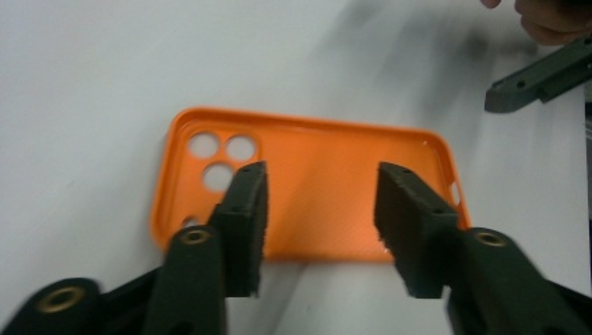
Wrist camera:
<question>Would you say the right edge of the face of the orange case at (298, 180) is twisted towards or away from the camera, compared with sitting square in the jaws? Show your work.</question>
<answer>Normal (right, down, forward): [0.18, -0.44, -0.88]
Line between the fingertips: [1.00, 0.00, 0.00]
Result: Away from the camera</answer>
